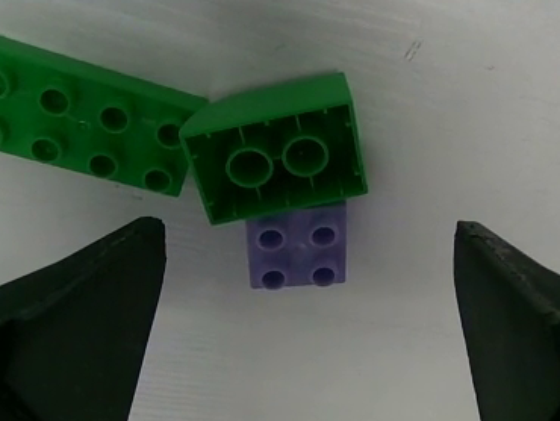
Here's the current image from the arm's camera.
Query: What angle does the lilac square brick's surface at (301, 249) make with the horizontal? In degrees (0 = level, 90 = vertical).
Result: 2°.
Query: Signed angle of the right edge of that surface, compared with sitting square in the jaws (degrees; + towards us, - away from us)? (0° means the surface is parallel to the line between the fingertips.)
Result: -8
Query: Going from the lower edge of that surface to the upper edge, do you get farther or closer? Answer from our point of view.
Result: Closer.
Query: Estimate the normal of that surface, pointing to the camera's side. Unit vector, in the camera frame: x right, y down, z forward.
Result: x=0.06, y=0.55, z=-0.83
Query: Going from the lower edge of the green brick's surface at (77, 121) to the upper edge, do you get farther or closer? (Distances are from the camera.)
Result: Closer.
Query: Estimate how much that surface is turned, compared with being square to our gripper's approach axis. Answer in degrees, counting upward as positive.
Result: 22
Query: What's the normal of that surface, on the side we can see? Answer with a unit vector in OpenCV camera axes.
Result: x=0.01, y=0.55, z=-0.84
